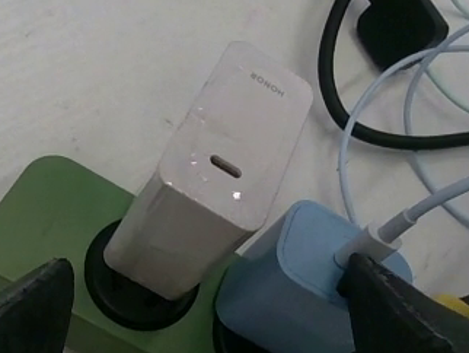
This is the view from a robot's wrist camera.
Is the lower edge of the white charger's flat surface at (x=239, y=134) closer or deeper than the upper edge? closer
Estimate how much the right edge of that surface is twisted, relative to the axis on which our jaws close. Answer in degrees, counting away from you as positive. 20
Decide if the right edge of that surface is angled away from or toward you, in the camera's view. away from me
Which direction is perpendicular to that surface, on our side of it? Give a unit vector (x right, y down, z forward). x=0.34, y=-0.37, z=-0.86
